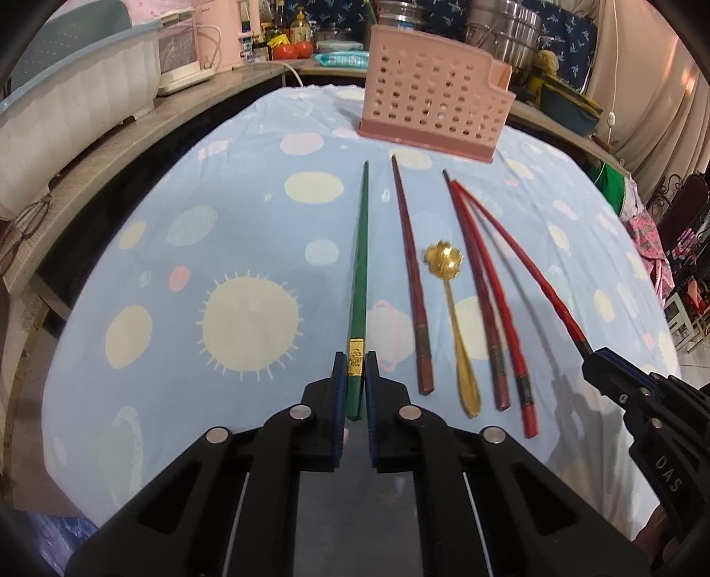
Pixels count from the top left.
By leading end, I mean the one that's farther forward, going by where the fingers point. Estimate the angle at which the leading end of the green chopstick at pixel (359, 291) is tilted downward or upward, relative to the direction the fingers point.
up by 34 degrees
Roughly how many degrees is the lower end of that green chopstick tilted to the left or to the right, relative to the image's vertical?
left by 3 degrees
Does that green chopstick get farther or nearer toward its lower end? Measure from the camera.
nearer
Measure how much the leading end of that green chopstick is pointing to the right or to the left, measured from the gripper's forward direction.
right by 4 degrees
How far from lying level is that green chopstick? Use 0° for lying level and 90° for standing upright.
7 degrees
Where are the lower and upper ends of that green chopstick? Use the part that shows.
(352, 420) and (365, 161)
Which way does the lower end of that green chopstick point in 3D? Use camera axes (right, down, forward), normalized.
(-0.05, 0.76, -0.65)
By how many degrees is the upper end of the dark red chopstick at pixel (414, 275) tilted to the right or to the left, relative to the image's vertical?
left by 8 degrees
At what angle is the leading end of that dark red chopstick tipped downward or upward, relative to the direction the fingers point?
up by 40 degrees
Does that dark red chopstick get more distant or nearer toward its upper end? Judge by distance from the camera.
more distant
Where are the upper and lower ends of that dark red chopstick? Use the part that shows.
(393, 155) and (426, 395)
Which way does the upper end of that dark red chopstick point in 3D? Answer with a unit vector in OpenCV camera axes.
(0.01, -0.83, 0.56)
